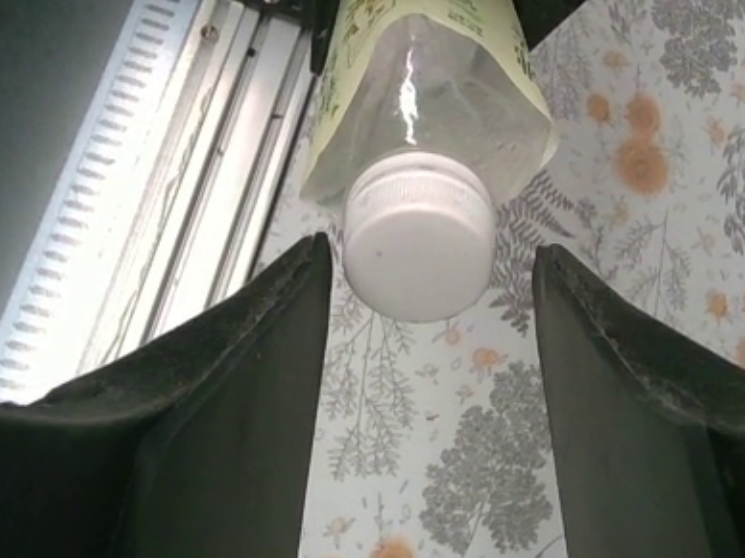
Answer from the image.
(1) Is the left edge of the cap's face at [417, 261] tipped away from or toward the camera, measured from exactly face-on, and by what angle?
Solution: 4° toward the camera.
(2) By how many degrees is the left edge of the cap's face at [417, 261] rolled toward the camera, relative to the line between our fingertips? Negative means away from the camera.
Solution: 5
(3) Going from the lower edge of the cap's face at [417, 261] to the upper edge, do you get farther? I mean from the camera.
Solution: No.
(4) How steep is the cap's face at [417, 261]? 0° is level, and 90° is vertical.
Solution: 46°.
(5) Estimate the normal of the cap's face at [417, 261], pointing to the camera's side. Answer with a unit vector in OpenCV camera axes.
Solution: x=0.01, y=0.63, z=-0.78
